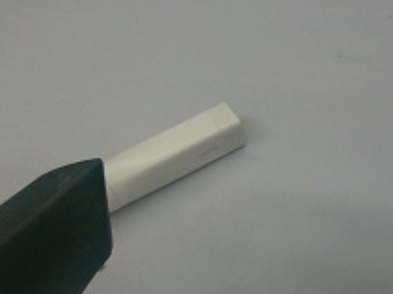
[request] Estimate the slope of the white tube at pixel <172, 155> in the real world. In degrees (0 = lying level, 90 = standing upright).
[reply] 1°
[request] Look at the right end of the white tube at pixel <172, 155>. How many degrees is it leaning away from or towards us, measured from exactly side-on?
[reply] away from us by 4°
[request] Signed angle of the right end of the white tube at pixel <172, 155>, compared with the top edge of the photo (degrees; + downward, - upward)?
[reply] -27
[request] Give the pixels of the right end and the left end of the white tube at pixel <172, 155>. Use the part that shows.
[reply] <239, 120> and <99, 193>
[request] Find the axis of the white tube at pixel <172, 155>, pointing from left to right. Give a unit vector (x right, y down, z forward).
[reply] (0.88, -0.46, 0.13)
